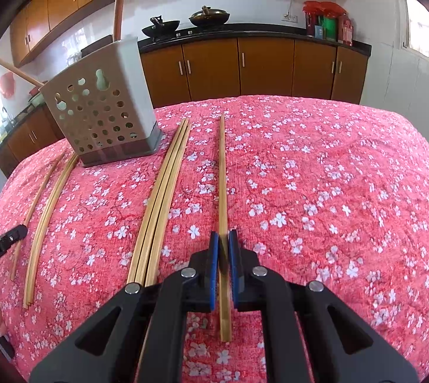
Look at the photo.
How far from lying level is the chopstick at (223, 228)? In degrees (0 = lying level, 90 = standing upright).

0°

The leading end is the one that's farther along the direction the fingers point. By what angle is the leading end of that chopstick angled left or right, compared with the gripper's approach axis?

Left by 1°

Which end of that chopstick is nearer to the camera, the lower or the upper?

Lower

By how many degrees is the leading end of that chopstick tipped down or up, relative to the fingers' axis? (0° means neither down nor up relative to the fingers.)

Up by 35°

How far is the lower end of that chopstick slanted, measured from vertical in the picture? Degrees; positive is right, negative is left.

1

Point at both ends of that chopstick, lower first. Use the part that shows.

(225, 341) and (221, 113)

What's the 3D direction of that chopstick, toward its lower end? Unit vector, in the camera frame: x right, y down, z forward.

x=-0.02, y=0.76, z=-0.65

